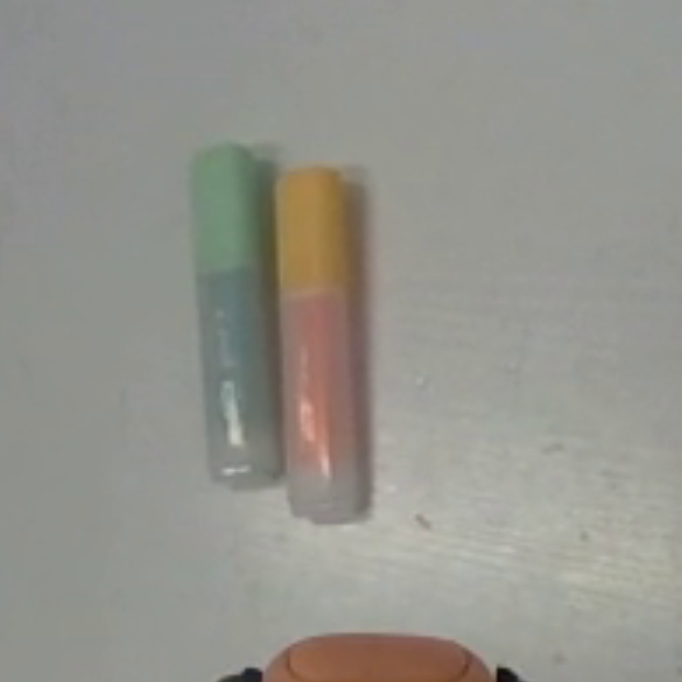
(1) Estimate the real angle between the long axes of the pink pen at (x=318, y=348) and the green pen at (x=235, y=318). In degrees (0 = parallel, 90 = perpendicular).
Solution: 2 deg.
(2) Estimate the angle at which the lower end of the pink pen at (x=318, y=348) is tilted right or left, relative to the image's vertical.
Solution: Right by 3 deg.
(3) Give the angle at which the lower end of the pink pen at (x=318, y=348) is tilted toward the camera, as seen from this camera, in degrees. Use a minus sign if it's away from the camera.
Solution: 13
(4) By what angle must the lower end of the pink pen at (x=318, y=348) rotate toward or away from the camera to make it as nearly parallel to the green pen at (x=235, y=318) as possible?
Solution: Turn it toward the camera by 1 deg.
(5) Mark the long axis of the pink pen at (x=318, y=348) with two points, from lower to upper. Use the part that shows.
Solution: (x=327, y=522) and (x=310, y=169)
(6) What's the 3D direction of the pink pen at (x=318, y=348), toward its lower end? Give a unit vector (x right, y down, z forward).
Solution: (0.04, 0.97, -0.22)
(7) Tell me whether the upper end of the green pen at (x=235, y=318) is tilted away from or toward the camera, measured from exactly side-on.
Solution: Away.
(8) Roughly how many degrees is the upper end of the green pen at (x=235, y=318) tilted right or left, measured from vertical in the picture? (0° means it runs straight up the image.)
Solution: Left by 4 deg.
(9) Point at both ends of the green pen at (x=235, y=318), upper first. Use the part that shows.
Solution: (x=223, y=145) and (x=247, y=485)
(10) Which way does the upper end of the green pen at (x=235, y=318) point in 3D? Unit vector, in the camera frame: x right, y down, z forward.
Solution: (-0.07, -0.97, 0.24)
